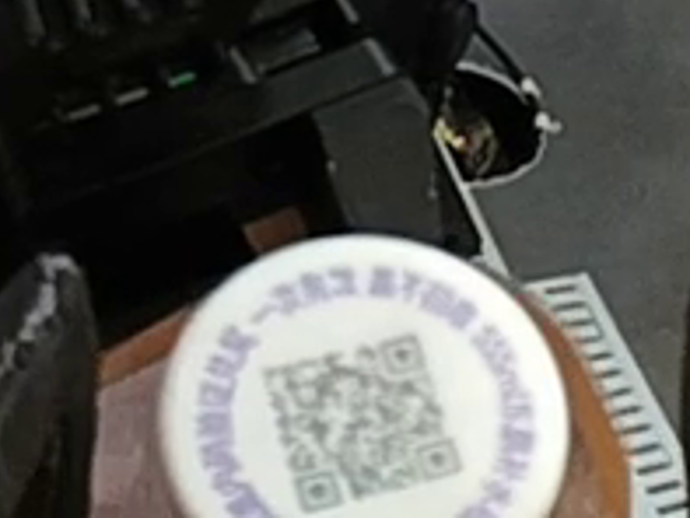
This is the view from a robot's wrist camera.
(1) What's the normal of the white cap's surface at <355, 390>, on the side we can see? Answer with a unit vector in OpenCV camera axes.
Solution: (0.10, -0.29, -0.95)
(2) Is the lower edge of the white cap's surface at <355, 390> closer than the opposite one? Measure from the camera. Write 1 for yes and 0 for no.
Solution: 1
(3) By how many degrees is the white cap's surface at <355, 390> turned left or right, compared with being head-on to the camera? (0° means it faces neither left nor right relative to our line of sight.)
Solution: Right by 6 degrees
